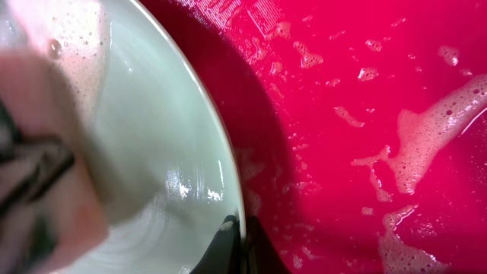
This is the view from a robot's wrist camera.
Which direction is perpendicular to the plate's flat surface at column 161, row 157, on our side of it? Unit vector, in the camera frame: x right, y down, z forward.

x=-0.28, y=0.21, z=-0.94

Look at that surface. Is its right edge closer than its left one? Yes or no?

yes

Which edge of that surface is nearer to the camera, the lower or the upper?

upper

